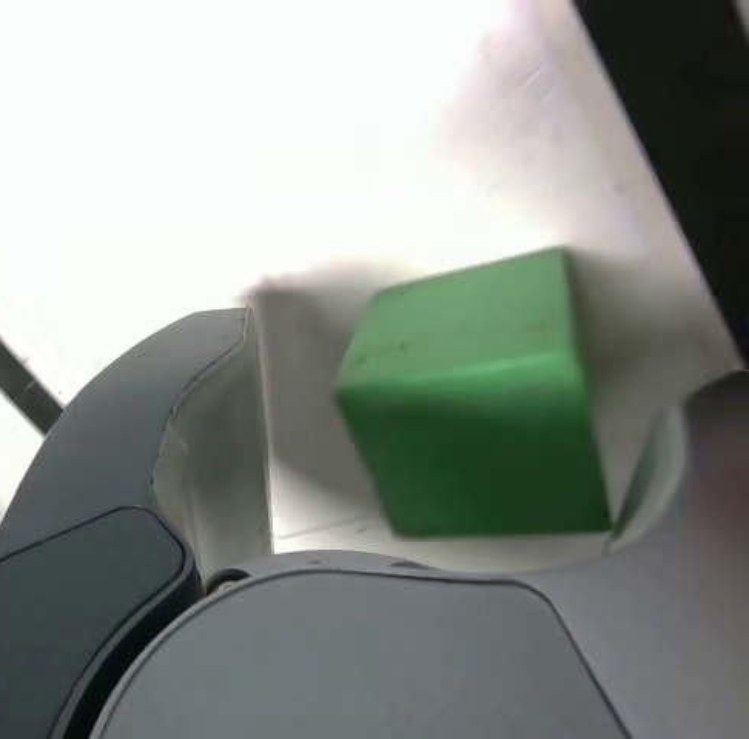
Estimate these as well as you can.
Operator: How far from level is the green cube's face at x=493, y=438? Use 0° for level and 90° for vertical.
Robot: 2 deg
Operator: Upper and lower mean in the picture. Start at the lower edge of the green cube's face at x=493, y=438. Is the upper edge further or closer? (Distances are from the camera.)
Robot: Closer
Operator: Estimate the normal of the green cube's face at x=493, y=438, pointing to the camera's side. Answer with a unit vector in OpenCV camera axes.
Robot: [-0.15, 0.52, -0.84]
